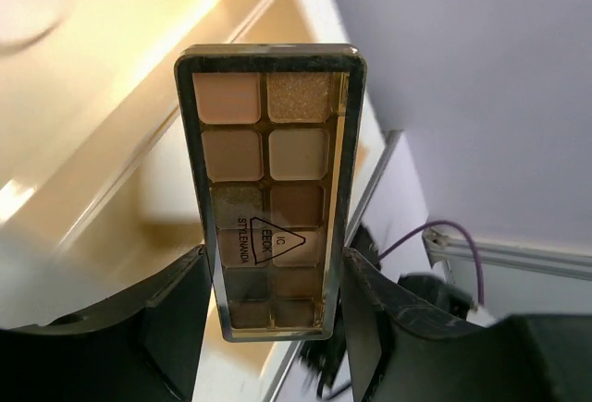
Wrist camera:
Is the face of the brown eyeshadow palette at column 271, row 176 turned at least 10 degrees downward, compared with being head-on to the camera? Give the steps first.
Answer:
Normal (right, down, forward): [0.02, 0.55, -0.83]
Result: yep
